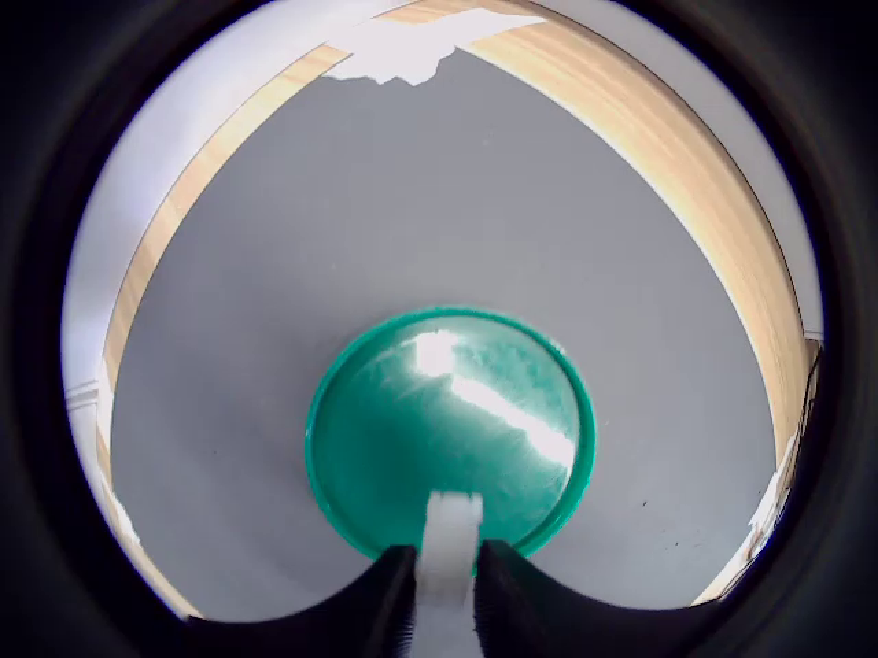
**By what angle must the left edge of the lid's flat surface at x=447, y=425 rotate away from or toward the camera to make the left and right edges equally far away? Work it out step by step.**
Normal (right, down, forward): [0.00, -0.02, -1.00]
Result: Turn it away from the camera by 1 degree

